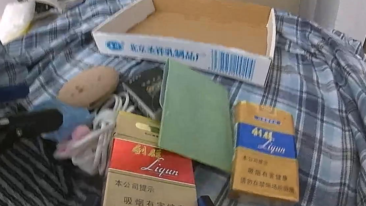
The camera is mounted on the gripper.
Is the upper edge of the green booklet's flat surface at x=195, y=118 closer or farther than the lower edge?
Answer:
farther
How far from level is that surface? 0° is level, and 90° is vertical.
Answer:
32°
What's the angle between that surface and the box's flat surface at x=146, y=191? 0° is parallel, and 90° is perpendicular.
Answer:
23°
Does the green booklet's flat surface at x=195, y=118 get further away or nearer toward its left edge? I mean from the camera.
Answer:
nearer
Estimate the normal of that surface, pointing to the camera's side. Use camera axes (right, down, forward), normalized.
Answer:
(0.46, -0.53, -0.71)
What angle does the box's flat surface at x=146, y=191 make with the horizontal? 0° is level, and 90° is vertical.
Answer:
23°
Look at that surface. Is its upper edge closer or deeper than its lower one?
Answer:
deeper
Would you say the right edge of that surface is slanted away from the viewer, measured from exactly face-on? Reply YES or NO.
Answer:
YES
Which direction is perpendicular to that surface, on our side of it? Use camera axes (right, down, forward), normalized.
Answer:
(0.28, -0.81, -0.51)
